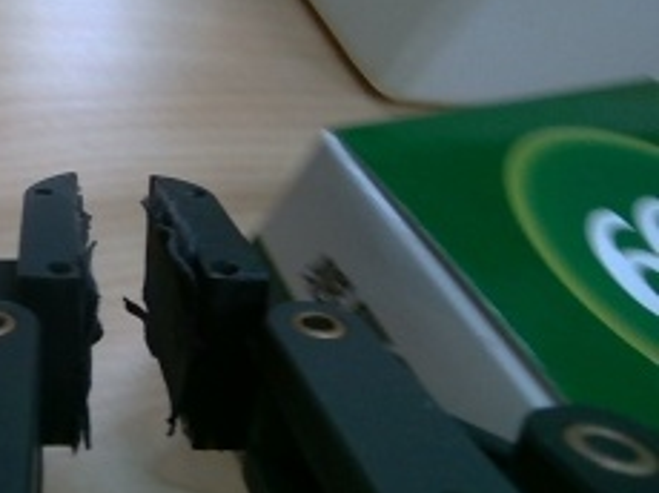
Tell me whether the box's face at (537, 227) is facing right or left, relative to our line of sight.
right
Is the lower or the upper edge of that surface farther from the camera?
upper
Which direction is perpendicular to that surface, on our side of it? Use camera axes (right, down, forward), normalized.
[0.42, -0.61, -0.67]
